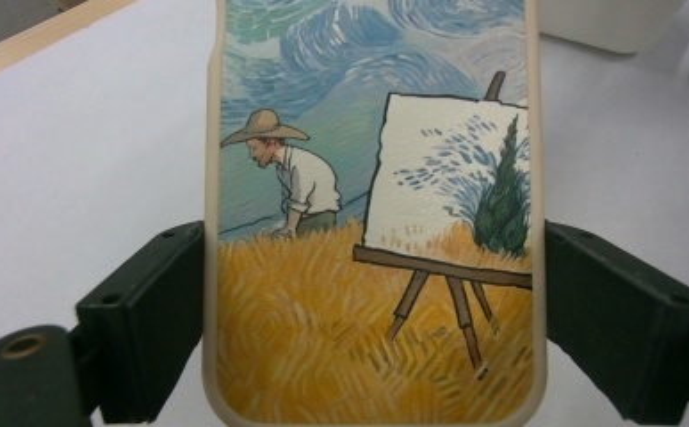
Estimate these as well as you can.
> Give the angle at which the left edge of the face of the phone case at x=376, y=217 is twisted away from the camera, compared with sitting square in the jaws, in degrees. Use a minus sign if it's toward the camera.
1
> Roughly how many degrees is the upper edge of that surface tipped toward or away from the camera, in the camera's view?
3° away from the camera
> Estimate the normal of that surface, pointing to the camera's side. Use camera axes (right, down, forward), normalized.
x=0.01, y=-0.06, z=-1.00
